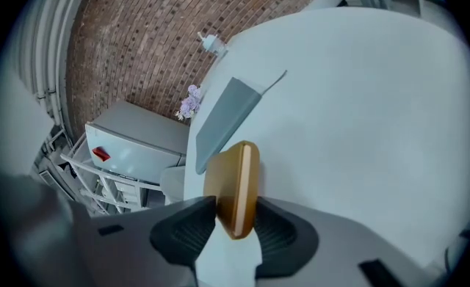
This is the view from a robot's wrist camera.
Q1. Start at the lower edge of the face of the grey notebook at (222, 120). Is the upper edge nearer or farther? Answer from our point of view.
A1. Farther.

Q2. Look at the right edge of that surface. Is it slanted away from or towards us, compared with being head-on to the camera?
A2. Towards us.

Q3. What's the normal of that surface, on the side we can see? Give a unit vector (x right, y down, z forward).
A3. (-0.77, -0.29, -0.57)

